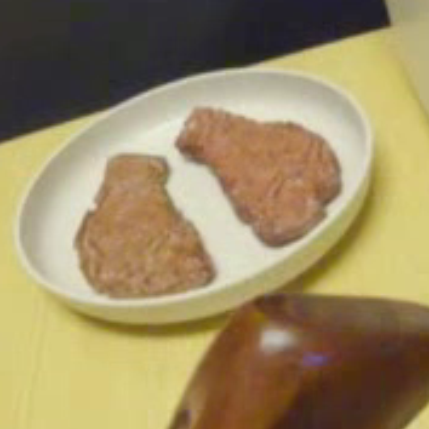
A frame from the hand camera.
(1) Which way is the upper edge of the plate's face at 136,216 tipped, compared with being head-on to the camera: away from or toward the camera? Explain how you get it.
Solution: Normal (right, down, forward): x=-0.34, y=-0.69, z=-0.64
Result: Away
